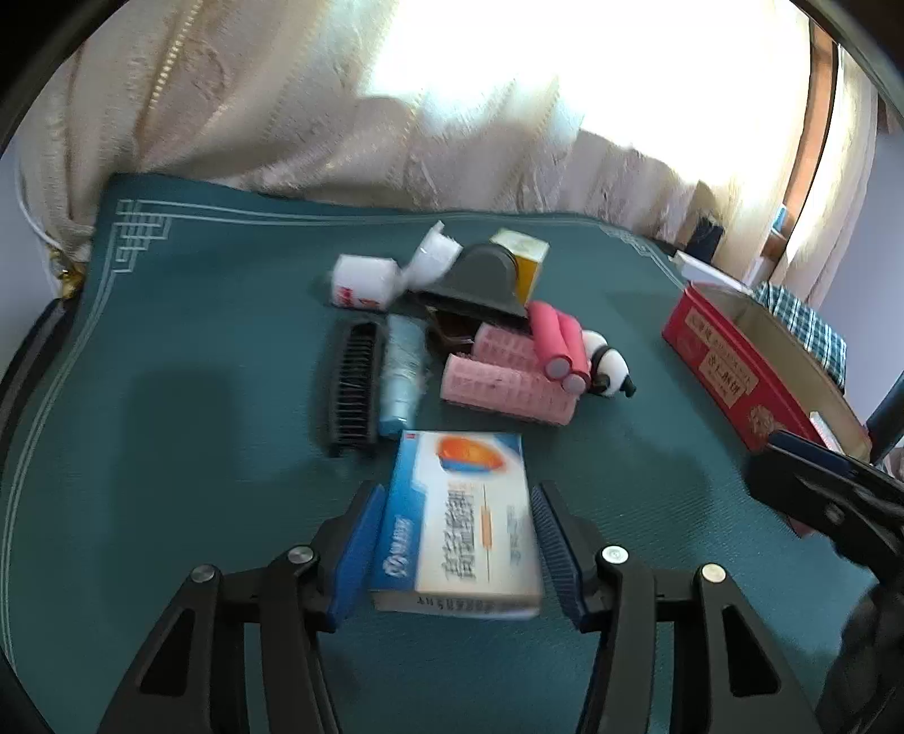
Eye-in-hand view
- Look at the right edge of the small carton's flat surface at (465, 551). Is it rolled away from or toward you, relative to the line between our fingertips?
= away
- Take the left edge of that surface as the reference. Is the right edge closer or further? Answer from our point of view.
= further
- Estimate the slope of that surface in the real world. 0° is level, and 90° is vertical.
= 6°
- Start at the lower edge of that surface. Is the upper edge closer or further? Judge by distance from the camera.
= further
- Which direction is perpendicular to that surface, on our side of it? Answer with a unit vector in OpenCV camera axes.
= (0.16, -0.78, -0.60)
